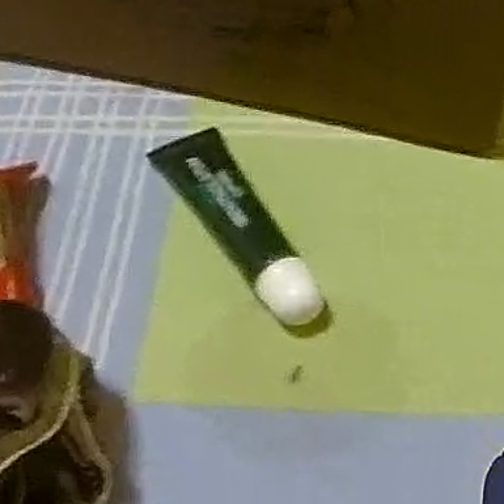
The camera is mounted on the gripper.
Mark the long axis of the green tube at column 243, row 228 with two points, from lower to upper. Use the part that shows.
column 311, row 323 and column 175, row 132
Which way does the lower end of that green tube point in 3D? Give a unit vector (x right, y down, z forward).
(0.44, 0.62, -0.65)
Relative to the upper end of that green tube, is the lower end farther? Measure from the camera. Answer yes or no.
No
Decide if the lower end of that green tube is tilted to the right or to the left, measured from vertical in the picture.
To the right
